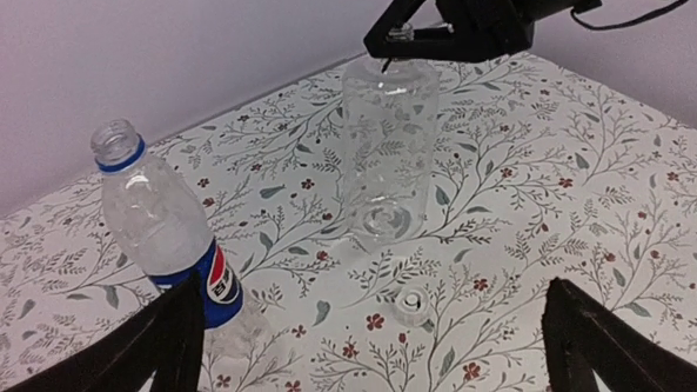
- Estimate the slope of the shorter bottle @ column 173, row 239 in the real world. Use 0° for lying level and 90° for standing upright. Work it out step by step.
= Ends: upper column 100, row 126; lower column 259, row 342
Axis, lower to upper (right, down, forward): x=-0.23, y=-0.70, z=-0.67
Up: x=-0.11, y=-0.69, z=-0.71
Result: 82°.
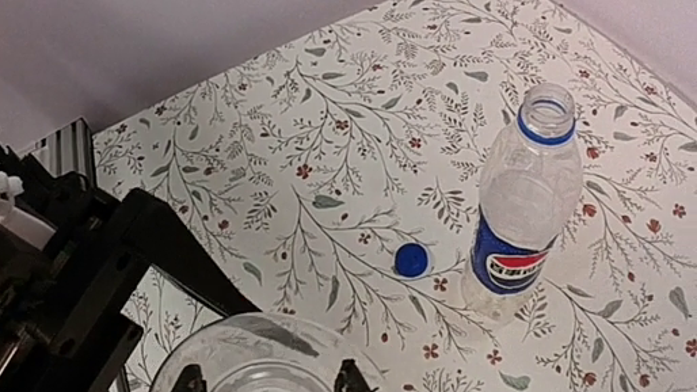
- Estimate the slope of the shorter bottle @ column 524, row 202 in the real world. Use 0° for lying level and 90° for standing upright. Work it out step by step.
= Ends: lower column 484, row 316; upper column 552, row 84
Axis, upper to lower (right, down, forward): x=0.07, y=0.67, z=0.74
Up: x=-0.13, y=-0.56, z=-0.82
Result: 82°.
